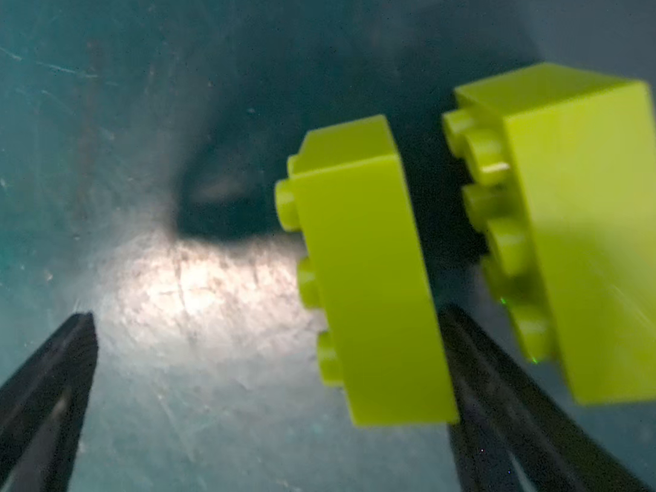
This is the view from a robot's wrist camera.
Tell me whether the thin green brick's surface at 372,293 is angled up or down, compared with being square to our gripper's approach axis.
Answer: up
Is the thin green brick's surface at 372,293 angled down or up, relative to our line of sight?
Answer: down
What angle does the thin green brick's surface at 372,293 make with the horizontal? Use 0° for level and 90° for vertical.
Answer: 4 degrees
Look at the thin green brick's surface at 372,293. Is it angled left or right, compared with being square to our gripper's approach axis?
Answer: left
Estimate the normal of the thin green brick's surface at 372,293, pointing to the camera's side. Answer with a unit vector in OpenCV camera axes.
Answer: x=0.01, y=0.49, z=-0.87
